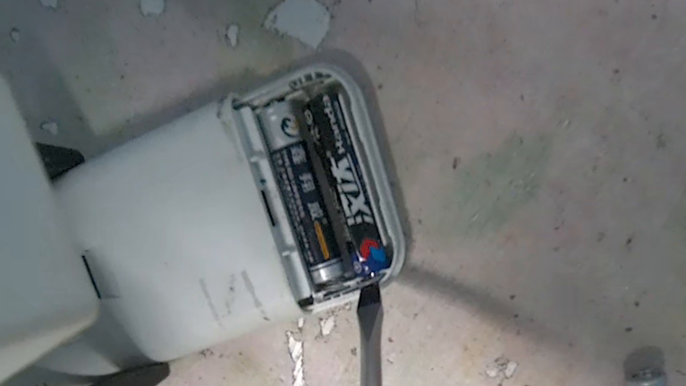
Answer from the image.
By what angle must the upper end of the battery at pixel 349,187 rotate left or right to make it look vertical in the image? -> Turn it 19° right.
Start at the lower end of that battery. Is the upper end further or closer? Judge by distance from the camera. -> Further.
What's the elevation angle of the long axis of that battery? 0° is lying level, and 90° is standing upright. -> 3°.
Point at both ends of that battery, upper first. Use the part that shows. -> 317,94 and 378,273
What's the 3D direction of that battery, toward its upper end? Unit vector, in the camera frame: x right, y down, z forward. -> x=-0.35, y=-0.92, z=0.16
